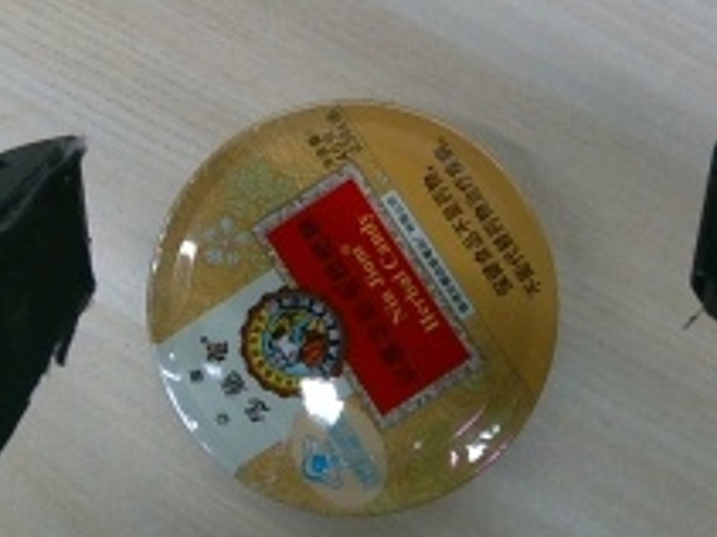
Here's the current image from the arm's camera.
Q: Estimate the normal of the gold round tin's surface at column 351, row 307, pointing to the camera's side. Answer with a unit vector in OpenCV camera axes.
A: (0.01, 0.10, -1.00)
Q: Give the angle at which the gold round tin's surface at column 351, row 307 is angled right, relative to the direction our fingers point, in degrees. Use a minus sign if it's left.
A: -3
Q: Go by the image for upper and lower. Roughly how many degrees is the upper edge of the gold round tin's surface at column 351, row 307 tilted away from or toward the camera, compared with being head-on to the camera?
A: 9 degrees toward.
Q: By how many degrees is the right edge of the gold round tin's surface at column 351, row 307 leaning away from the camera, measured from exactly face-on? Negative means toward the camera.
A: 0
